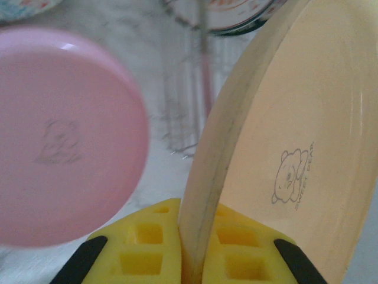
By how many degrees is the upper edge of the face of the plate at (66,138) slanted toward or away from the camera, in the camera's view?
Toward by 3°.
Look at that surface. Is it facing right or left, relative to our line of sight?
Right.
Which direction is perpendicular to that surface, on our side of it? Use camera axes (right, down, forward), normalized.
[0.79, 0.05, -0.61]
